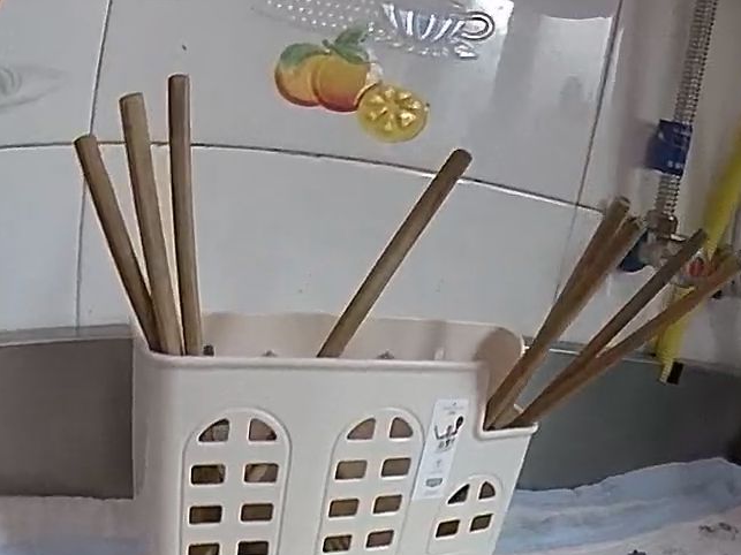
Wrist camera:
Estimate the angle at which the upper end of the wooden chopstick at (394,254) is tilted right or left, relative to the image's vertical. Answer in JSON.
{"direction": "right", "degrees": 34}

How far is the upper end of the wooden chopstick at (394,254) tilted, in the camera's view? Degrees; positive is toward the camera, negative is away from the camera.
2

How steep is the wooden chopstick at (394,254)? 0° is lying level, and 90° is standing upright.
67 degrees

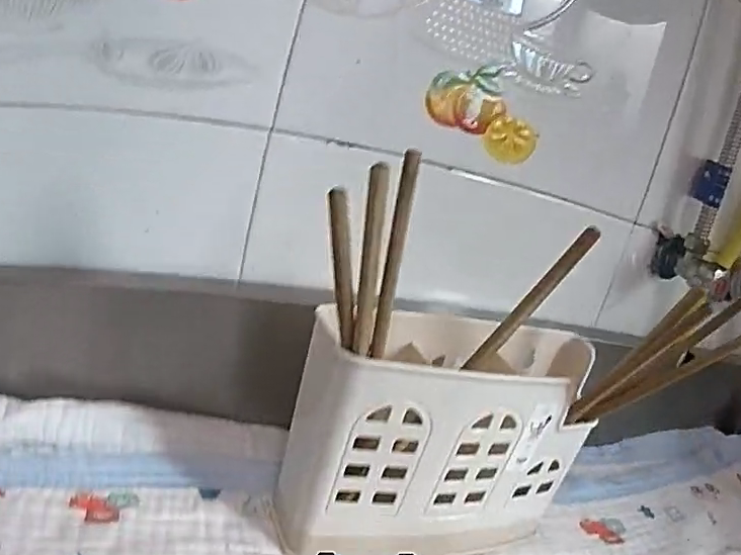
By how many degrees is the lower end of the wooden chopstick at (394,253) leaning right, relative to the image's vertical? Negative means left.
-10

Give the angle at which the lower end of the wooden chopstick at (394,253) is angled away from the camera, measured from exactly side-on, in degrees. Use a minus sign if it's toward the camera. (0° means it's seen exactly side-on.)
31

